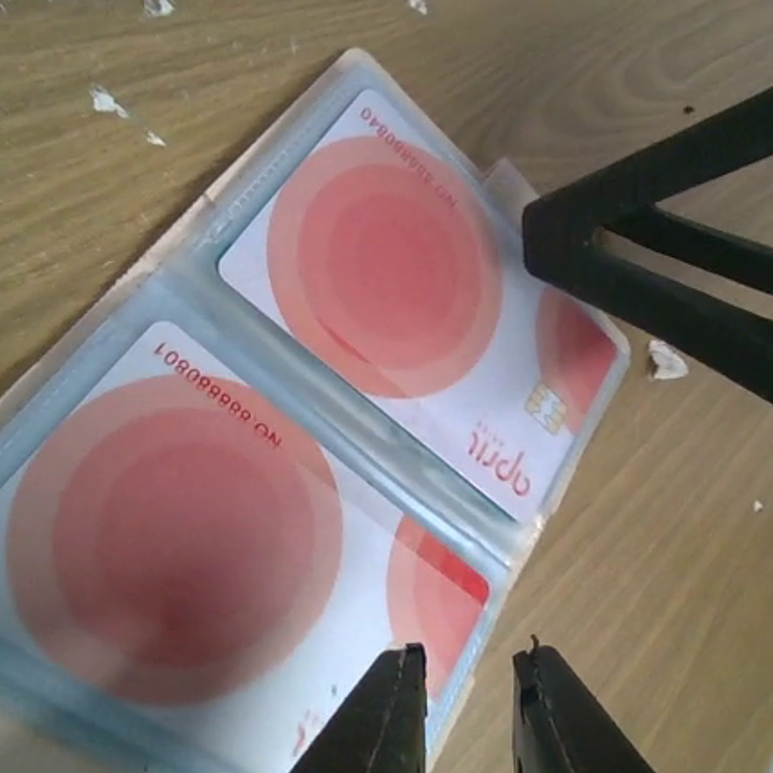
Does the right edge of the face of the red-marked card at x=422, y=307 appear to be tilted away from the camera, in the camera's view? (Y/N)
Y
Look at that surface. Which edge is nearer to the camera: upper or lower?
Lower
